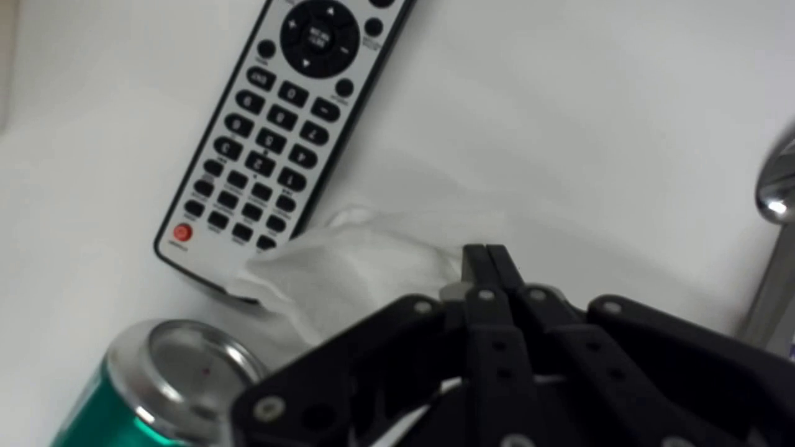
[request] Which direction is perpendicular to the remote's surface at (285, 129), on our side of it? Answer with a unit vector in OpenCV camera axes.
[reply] [-0.04, 0.05, -1.00]
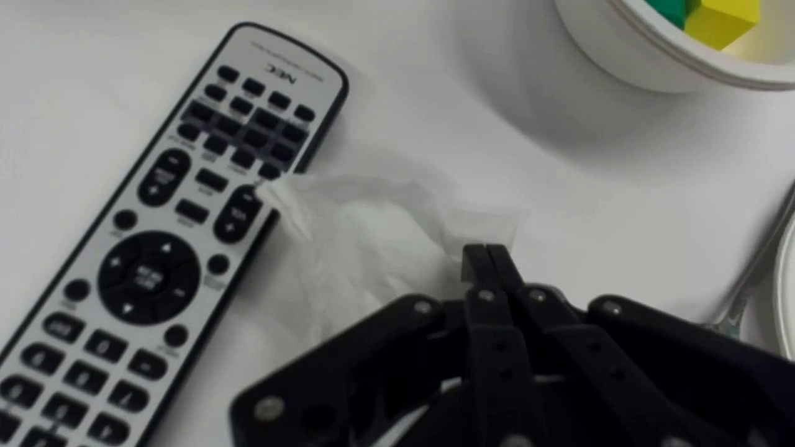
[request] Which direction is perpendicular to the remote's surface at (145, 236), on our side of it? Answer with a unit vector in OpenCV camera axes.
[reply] [0.21, -0.23, -0.95]
